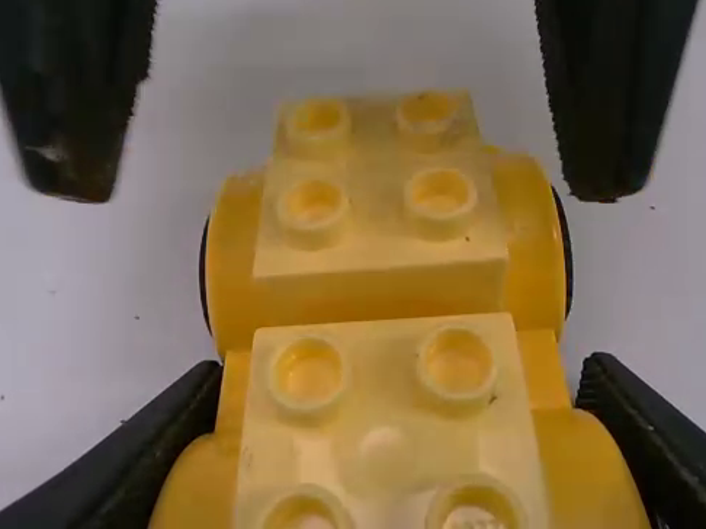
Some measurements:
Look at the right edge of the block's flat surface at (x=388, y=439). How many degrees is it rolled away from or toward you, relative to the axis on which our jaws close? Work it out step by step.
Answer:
Normal (right, down, forward): [-0.07, -0.55, -0.83]
Line between the fingertips: [1.00, 0.00, -0.09]
Result: 0 degrees
